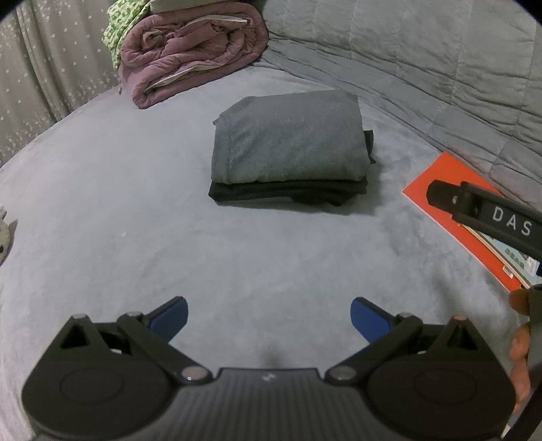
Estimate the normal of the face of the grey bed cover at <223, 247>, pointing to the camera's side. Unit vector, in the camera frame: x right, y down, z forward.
x=-0.10, y=-0.64, z=-0.76

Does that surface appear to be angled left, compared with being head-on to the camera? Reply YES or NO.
YES

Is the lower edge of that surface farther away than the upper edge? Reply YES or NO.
NO

